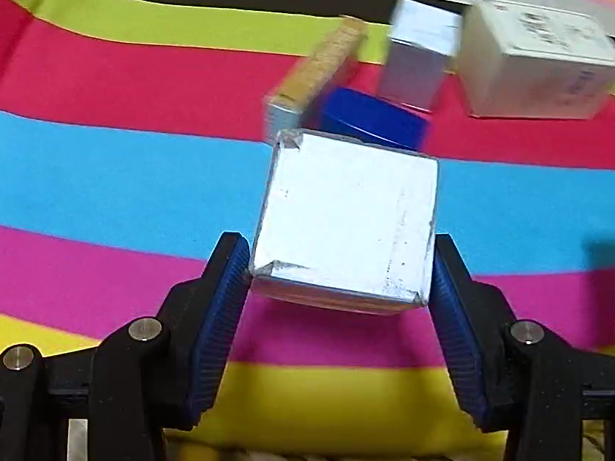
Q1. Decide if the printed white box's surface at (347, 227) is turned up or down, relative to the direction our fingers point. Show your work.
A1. Normal (right, down, forward): [0.09, -0.27, -0.96]
Fingers: [0.04, -0.48, 0.88]
Result: up

